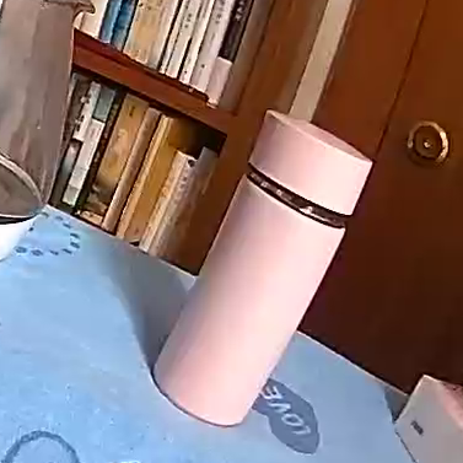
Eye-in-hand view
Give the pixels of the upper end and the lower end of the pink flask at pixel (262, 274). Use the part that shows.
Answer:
(324, 131) and (188, 412)
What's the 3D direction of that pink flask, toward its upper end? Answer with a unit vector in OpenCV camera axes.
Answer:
[0.42, -0.88, -0.23]
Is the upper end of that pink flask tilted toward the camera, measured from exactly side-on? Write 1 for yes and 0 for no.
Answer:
1
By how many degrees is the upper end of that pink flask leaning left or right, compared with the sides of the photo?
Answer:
26° right.
